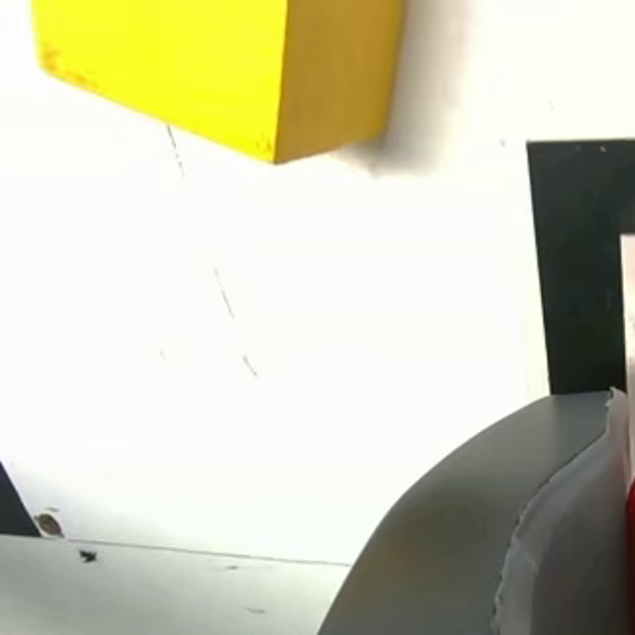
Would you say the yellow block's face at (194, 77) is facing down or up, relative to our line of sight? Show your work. Normal (right, down, forward): (-0.50, 0.34, -0.80)
Result: Down.
